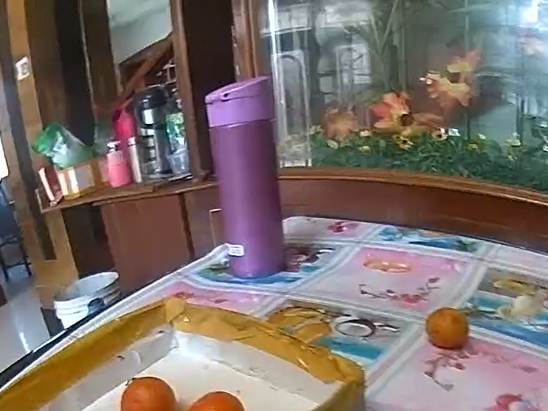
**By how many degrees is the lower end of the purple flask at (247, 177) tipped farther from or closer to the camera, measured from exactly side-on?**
Farther from the camera by 7°

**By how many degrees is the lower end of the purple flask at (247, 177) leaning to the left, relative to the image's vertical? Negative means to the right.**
-7

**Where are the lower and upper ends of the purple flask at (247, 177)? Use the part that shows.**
(259, 276) and (236, 80)

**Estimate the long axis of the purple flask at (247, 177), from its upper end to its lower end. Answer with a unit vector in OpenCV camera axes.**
[0.11, 0.98, 0.17]

